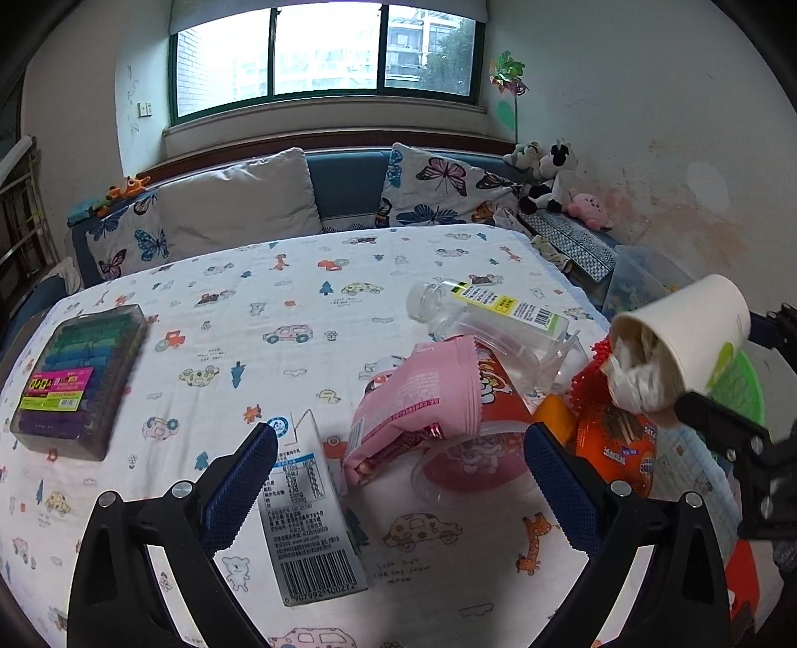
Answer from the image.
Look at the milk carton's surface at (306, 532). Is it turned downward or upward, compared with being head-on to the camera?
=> up
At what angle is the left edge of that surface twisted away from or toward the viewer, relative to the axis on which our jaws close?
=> 2° toward
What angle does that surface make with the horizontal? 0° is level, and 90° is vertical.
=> 1°
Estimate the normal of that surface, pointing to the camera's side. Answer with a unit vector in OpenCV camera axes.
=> (0.05, -0.77, -0.63)
